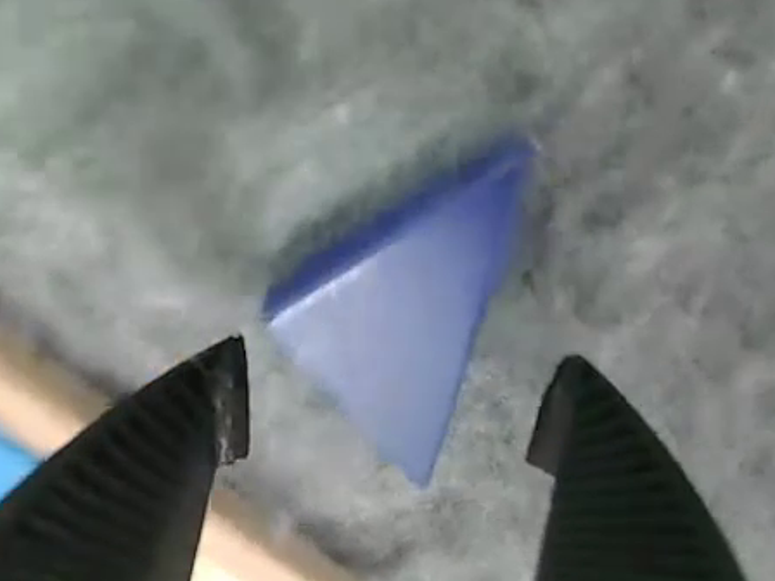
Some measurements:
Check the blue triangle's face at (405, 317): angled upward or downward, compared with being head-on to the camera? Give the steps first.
Normal (right, down, forward): [0.10, 0.56, -0.82]
Result: down
